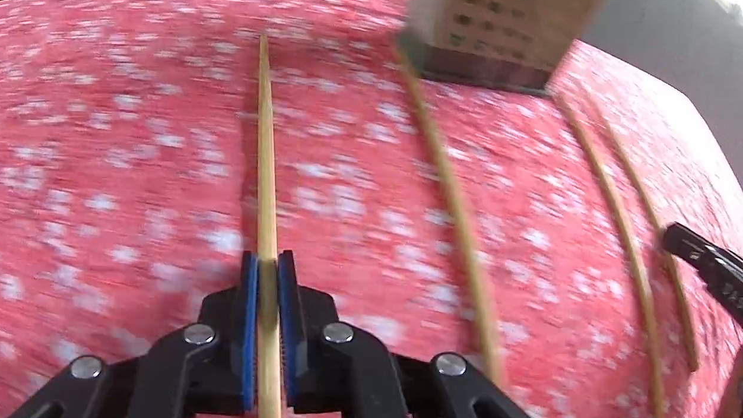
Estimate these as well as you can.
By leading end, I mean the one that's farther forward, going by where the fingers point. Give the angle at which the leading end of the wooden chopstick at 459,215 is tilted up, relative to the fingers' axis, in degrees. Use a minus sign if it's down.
36

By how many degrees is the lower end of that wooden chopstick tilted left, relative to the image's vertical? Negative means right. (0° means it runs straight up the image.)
-17

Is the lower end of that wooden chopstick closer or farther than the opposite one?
closer

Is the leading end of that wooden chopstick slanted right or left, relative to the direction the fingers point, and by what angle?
1° right

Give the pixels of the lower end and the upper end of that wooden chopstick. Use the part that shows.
496,389 and 394,47

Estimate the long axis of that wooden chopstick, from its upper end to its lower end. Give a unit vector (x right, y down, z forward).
[0.15, 0.84, -0.53]

